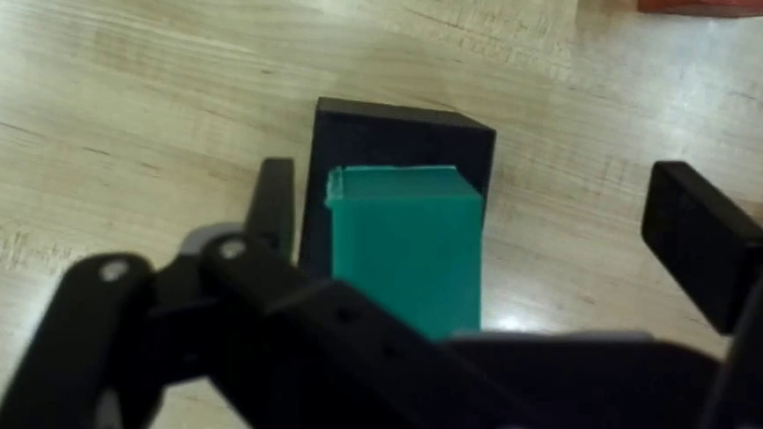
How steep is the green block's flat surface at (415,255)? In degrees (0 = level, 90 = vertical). 4°.
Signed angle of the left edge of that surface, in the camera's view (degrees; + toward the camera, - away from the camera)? 8
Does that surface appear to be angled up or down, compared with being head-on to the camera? Down.
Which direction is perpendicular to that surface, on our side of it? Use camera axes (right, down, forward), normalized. x=0.08, y=0.21, z=-0.97
